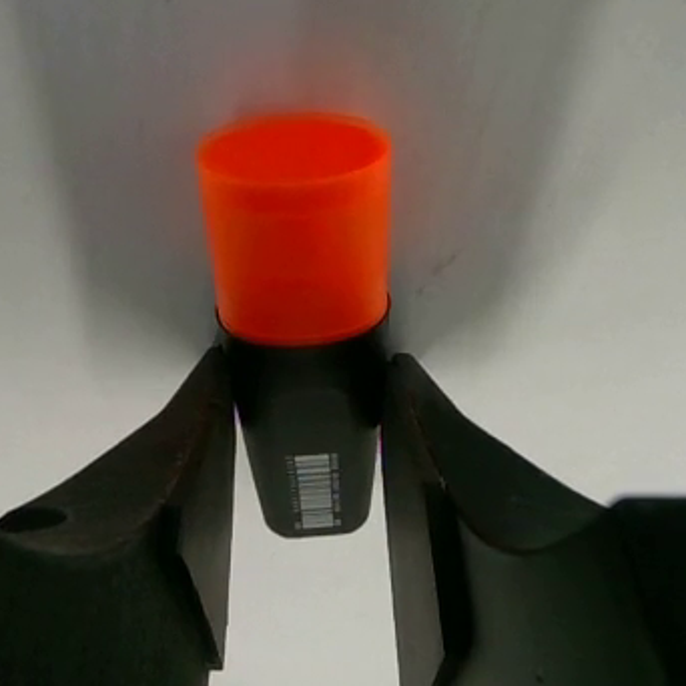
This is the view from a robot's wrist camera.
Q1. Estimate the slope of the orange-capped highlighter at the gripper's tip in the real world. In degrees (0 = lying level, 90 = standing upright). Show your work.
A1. Ends: lower (304,534); upper (306,113)
Axis, upper to lower (right, down, forward): [-0.04, 0.67, 0.74]
Up: [0.03, 0.76, -0.64]
Result: 2°

